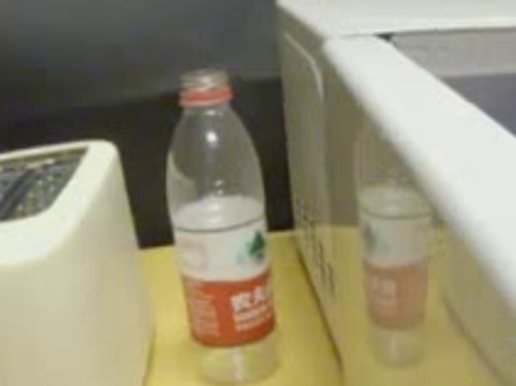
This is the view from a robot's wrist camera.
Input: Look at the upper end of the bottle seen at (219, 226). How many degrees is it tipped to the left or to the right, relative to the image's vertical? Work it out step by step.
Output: Ends: upper (206, 69); lower (238, 383)
Result: 6 degrees left
